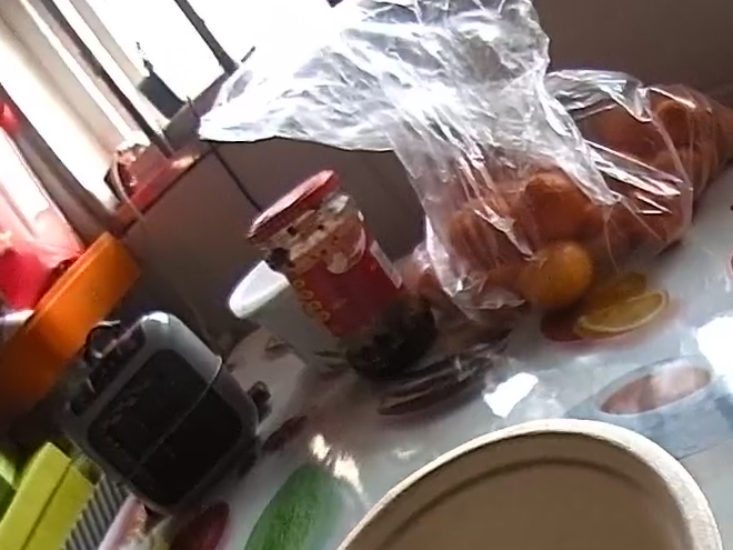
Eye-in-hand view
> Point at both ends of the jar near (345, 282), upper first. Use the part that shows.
(284, 195) and (409, 368)
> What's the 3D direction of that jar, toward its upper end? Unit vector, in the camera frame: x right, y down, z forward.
[-0.56, -0.78, -0.27]
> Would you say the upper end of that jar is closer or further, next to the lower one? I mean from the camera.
Closer
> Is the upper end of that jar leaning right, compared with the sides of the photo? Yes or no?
No
